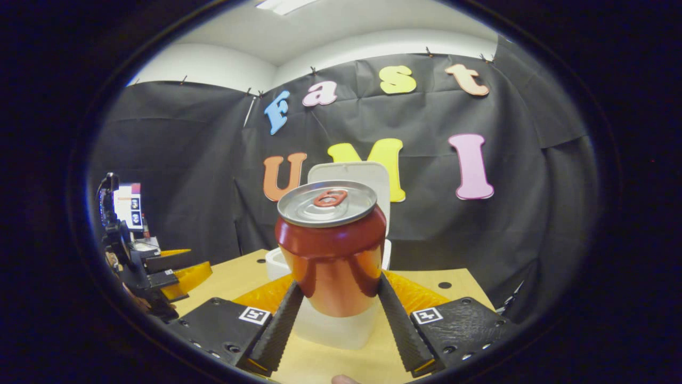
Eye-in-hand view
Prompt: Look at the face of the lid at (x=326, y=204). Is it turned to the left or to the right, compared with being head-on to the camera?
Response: left

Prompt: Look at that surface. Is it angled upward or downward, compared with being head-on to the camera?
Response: up

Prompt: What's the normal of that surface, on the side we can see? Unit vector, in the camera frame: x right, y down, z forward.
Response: x=-0.08, y=-0.88, z=-0.48

